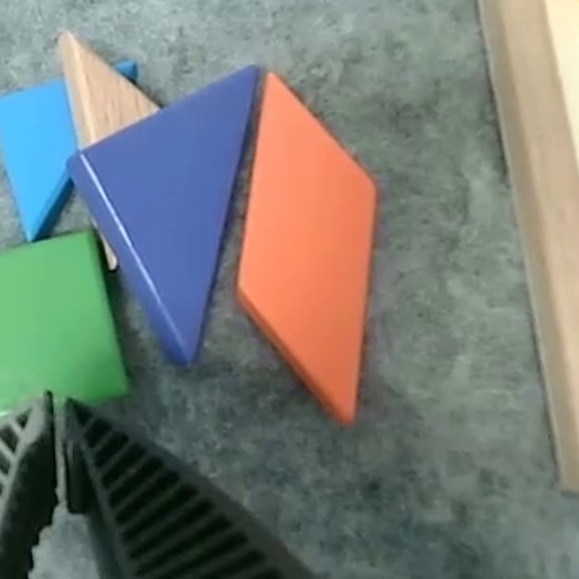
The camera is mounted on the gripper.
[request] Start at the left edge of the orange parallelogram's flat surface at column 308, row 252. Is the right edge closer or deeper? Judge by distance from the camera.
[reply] deeper
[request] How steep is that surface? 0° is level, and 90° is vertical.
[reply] 2 degrees
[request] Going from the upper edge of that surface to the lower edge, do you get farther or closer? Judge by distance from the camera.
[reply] closer
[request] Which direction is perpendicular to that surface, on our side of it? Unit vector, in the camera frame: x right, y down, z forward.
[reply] [0.13, -0.26, -0.96]
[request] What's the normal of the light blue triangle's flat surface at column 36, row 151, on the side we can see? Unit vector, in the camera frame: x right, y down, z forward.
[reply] [0.10, -0.22, -0.97]
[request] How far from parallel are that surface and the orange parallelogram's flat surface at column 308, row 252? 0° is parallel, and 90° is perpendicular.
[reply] 3 degrees
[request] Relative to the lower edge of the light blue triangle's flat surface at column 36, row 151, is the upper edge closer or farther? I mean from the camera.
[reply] farther
